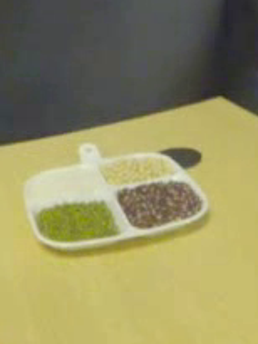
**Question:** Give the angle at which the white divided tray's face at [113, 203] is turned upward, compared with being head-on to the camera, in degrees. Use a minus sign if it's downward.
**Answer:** 56

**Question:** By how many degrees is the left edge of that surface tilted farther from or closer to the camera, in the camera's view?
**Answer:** farther by 1°

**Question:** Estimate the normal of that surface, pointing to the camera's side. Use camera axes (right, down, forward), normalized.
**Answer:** (-0.01, -0.86, -0.51)

